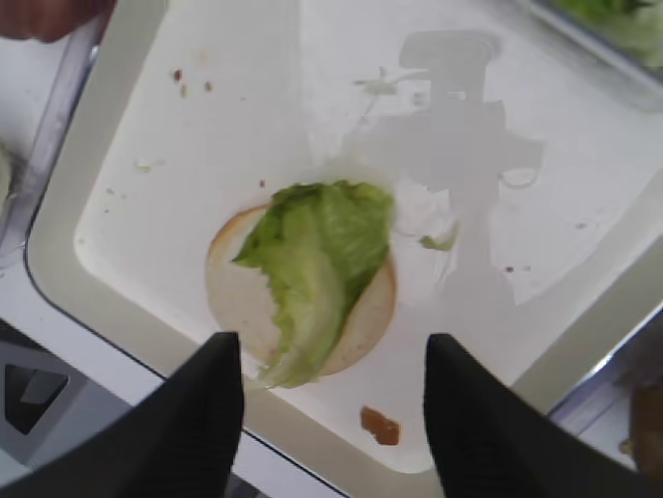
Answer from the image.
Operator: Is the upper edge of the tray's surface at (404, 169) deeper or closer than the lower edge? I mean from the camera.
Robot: closer
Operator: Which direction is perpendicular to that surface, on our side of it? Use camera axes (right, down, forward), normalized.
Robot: (-0.21, 0.35, -0.91)
